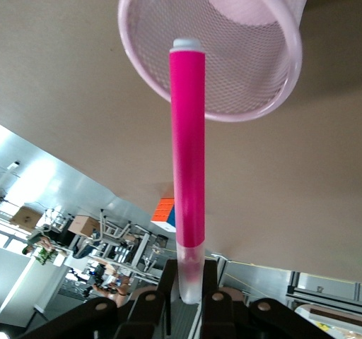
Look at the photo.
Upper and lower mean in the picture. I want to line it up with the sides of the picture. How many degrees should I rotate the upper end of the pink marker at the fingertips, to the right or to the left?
Turn it right by 1°
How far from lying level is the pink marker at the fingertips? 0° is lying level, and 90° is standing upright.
35°
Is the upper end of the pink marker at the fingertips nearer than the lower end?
Yes
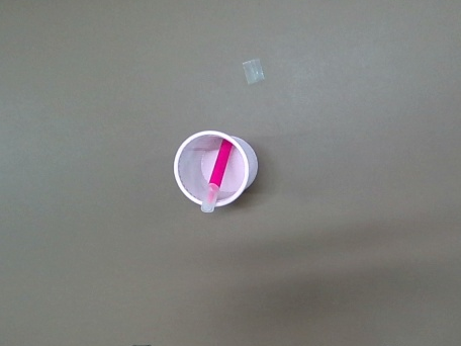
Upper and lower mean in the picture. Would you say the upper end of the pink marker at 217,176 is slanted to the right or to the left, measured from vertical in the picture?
Right
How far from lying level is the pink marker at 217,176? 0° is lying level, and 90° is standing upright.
51°
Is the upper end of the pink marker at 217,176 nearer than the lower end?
No
